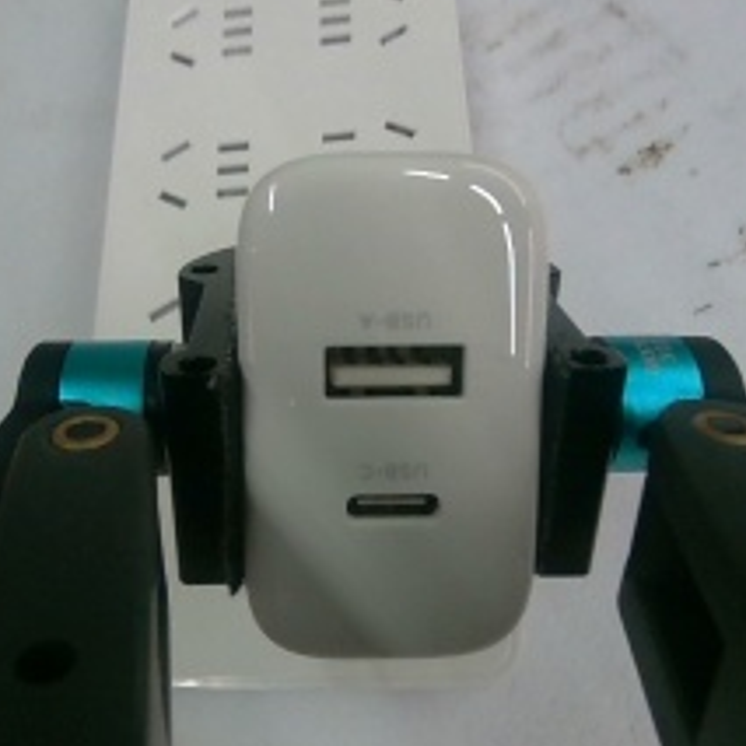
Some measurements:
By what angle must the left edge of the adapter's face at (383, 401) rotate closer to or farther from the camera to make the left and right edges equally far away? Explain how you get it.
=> Normal (right, down, forward): [0.04, 0.17, -0.98]
Result: Turn it 3 deg farther from the camera.
